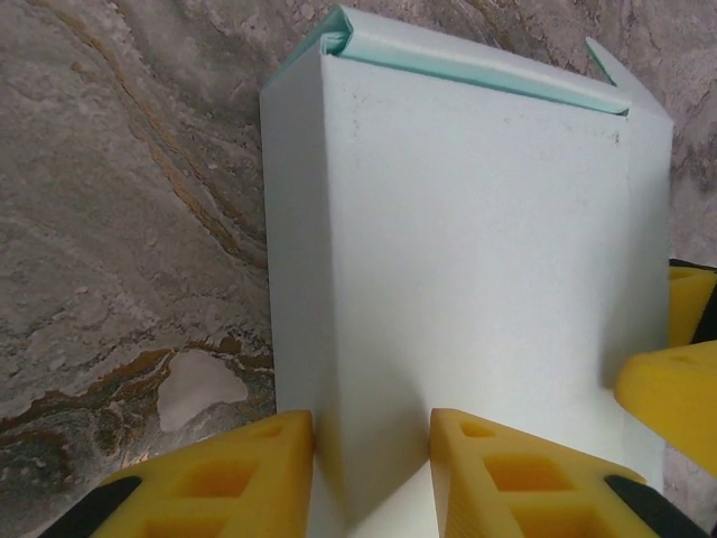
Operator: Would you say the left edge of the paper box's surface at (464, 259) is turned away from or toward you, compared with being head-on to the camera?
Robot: Toward.
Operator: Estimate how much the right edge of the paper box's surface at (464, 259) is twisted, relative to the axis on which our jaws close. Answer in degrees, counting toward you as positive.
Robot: -33
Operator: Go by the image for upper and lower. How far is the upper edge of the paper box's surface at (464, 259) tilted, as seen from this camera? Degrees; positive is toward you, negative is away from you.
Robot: 2
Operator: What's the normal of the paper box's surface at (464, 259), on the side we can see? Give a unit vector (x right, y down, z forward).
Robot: [0.52, 0.04, -0.85]
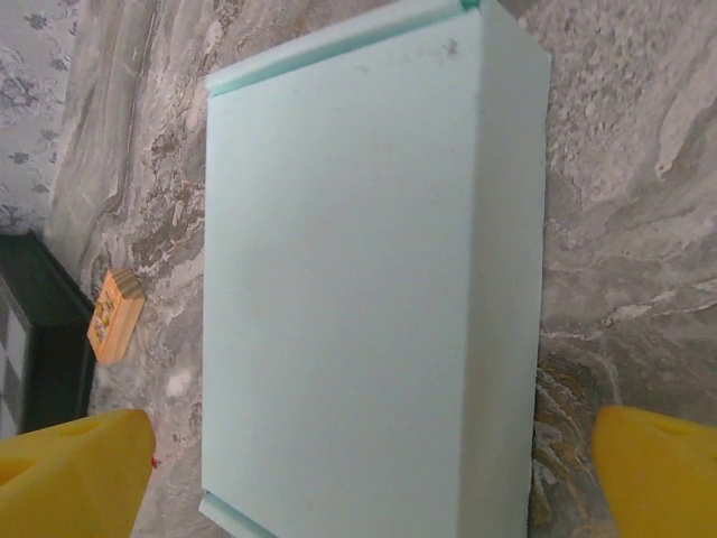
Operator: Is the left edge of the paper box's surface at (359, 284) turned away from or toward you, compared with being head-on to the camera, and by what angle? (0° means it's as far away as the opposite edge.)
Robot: 39° away.
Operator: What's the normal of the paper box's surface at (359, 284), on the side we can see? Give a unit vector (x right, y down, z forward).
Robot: [-0.63, 0.02, -0.78]
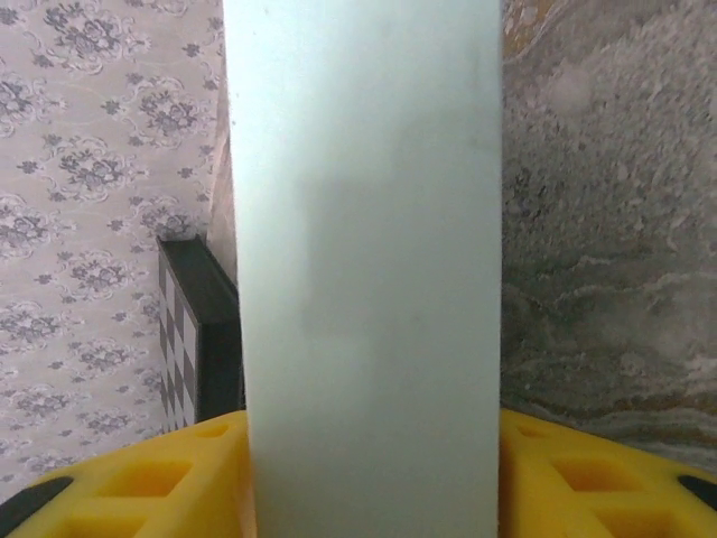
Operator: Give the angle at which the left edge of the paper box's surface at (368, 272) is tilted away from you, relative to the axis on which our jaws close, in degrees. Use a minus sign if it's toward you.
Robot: 1
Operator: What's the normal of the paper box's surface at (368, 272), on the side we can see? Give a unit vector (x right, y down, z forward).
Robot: [-0.05, 0.12, -0.99]
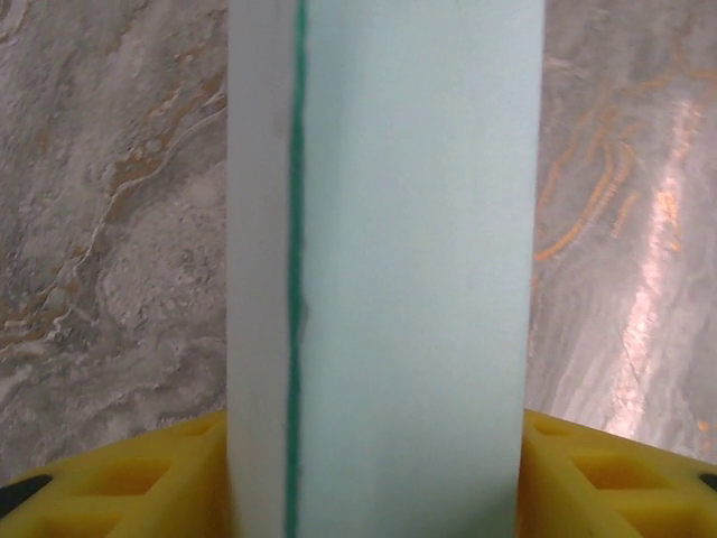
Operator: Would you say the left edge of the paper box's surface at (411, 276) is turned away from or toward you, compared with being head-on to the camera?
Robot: Toward.
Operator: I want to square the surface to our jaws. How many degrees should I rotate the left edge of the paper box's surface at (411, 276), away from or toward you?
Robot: Turn it 11° away from me.
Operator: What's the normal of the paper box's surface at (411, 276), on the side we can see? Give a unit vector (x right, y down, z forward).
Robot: [0.17, 0.04, -0.98]
